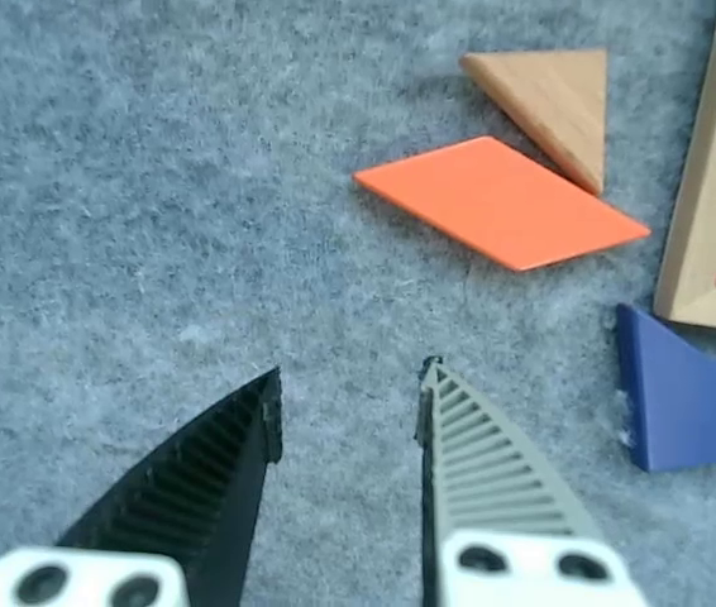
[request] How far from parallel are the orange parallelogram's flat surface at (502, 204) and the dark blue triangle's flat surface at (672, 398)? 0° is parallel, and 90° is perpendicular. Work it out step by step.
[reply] Normal (right, down, forward): (0.05, 0.15, -0.99)
Other normal: (0.03, 0.15, -0.99)
Result: 1 deg
